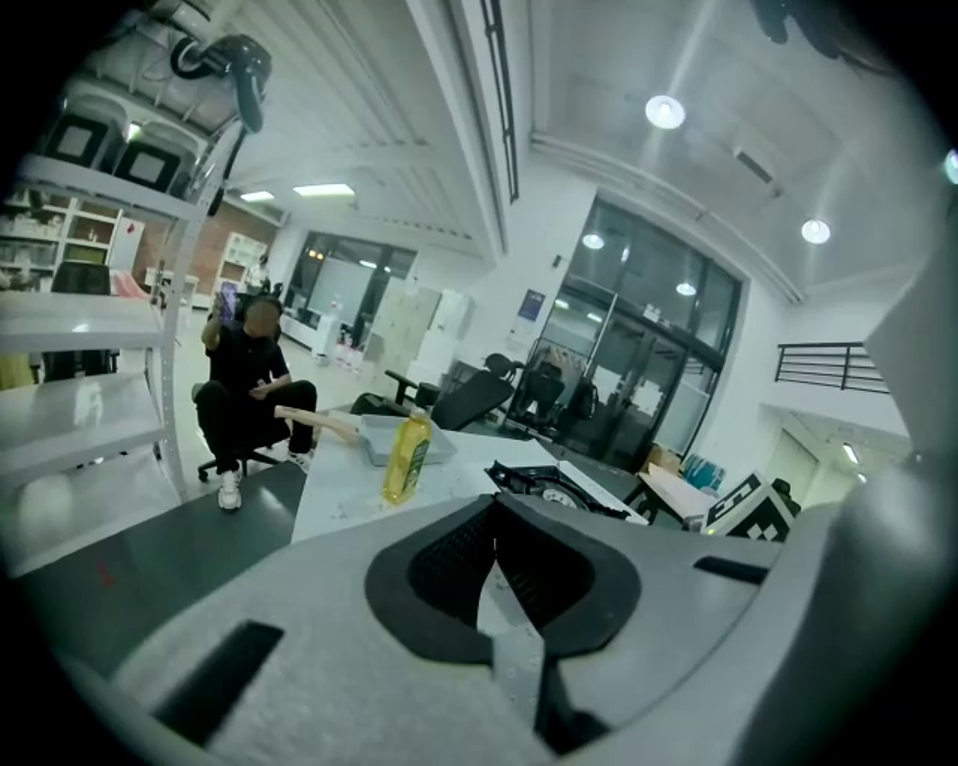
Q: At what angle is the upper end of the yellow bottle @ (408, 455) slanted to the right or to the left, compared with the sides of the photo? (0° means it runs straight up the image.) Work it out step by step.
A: Ends: upper (423, 410); lower (393, 504)
Result: right by 18°
